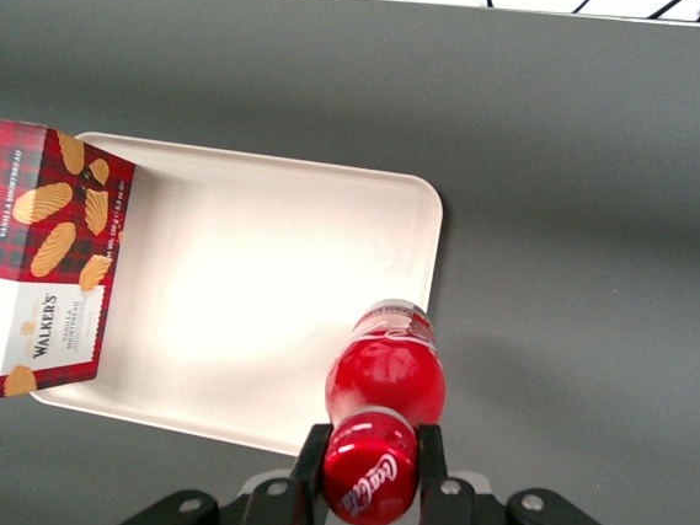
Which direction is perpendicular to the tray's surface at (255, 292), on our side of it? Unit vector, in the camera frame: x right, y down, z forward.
[-0.19, -0.08, -0.98]

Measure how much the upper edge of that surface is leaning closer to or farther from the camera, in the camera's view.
1° farther

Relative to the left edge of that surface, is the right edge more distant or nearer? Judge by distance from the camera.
Nearer

